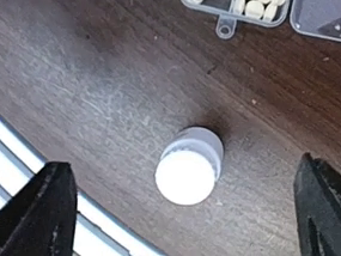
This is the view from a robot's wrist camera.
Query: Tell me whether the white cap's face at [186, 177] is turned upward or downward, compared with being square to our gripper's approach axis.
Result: up
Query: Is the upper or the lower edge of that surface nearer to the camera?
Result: upper
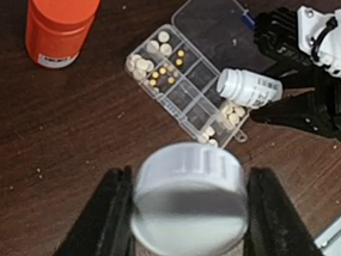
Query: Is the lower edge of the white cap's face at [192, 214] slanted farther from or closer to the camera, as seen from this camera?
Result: farther
